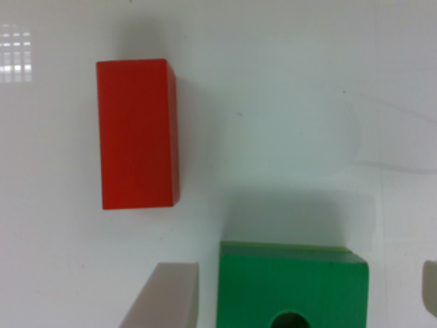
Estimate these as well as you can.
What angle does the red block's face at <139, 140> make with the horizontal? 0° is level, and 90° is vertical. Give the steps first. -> Normal (right, down, forward): [0.03, 0.05, -1.00]
Up: [0.00, 0.03, -1.00]
Result: 2°.
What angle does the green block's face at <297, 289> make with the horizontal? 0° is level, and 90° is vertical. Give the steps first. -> Normal (right, down, forward): [-0.03, 0.02, -1.00]
Up: [0.00, 0.03, -1.00]
Result: 2°.
